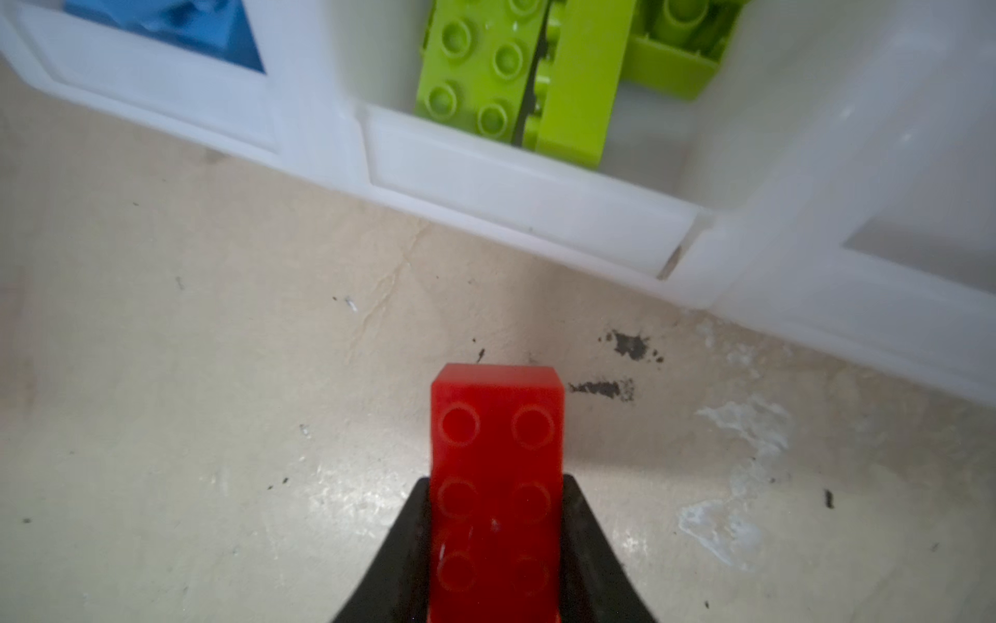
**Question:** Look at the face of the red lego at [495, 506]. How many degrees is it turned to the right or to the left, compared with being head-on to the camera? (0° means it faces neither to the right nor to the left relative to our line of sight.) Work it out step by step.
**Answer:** Normal (right, down, forward): [-0.01, -0.02, -1.00]
Result: Left by 1 degree.

